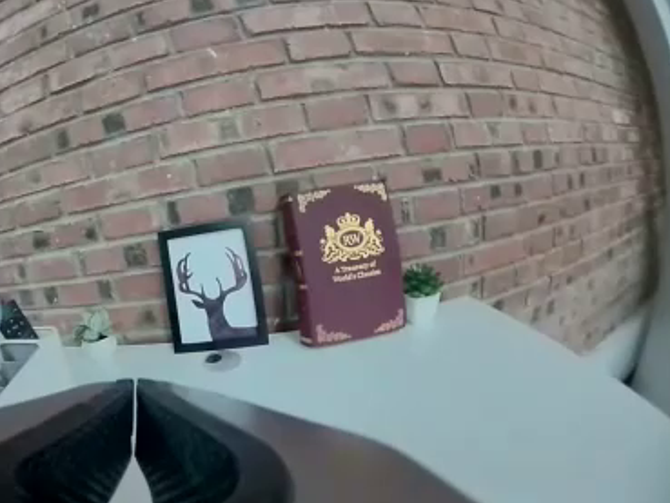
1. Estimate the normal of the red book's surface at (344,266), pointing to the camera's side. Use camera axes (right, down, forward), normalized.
x=0.40, y=-0.04, z=-0.92
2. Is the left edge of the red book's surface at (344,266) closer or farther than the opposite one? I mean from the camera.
Closer
